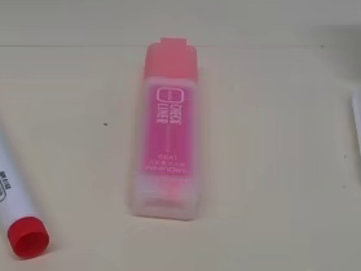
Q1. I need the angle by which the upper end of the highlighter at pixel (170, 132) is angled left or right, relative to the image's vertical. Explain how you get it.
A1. Ends: upper (174, 39); lower (166, 219)
Result: 2 degrees right

